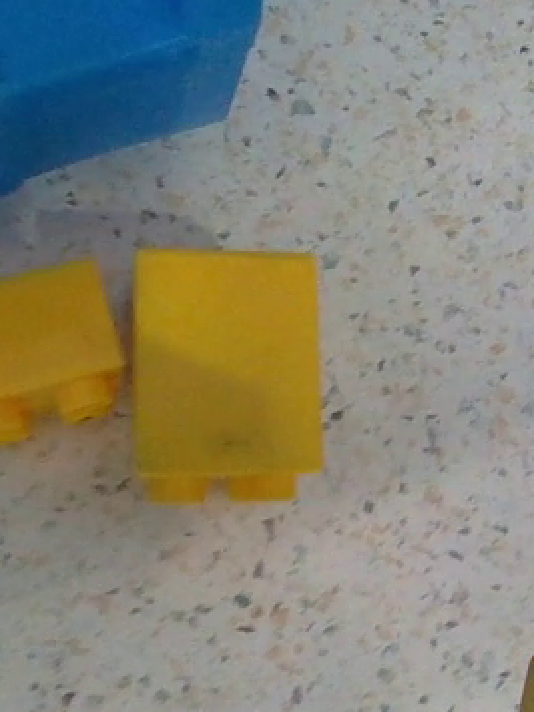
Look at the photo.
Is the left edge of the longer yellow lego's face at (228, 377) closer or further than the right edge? closer
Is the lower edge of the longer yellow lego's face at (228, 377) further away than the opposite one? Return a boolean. false
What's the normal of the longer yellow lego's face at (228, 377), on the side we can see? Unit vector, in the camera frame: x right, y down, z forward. [0.22, -0.17, -0.96]
